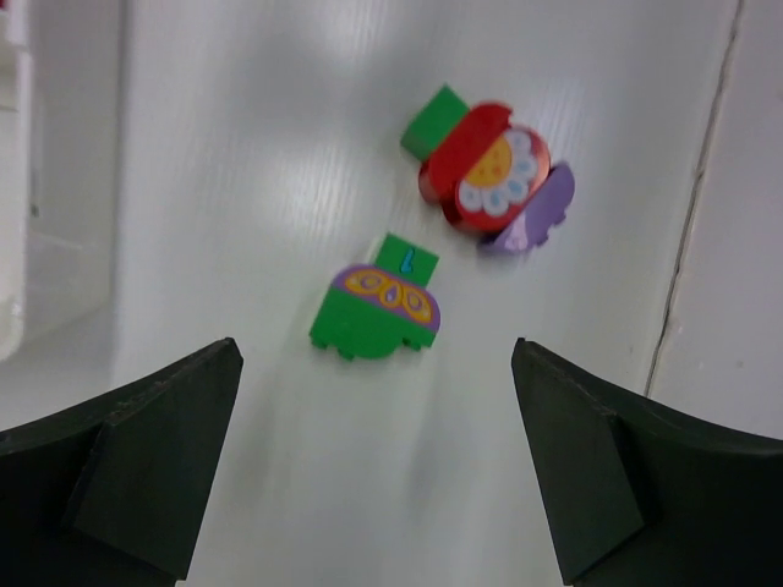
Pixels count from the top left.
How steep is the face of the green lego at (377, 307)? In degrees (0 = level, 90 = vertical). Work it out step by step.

Normal (right, down, forward): x=0.11, y=0.03, z=-0.99
Up: x=0.12, y=0.05, z=-0.99
Result: 1°.

